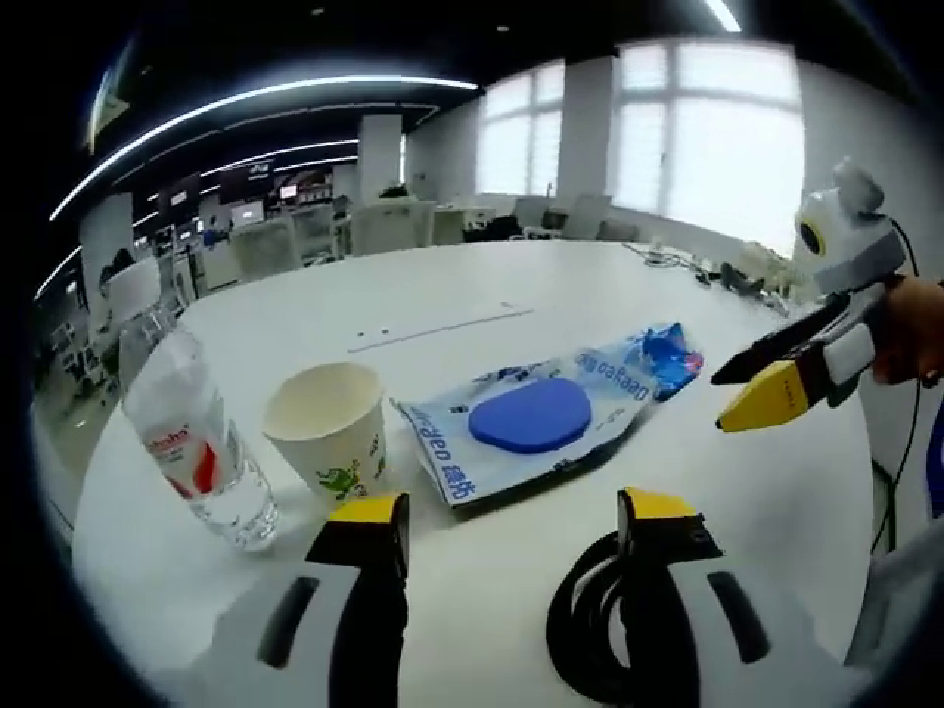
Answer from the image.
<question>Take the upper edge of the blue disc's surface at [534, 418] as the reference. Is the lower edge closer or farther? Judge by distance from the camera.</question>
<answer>Closer.</answer>
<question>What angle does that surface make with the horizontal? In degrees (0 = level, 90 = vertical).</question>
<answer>2 degrees.</answer>
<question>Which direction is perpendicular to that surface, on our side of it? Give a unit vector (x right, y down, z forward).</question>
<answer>(-0.02, -0.88, -0.48)</answer>
